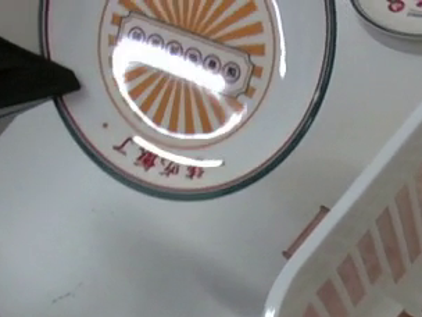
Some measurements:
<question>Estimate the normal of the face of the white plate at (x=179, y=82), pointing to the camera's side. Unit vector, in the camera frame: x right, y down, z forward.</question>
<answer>(-0.42, -0.06, -0.91)</answer>
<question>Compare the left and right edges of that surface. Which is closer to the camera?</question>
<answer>The right edge.</answer>
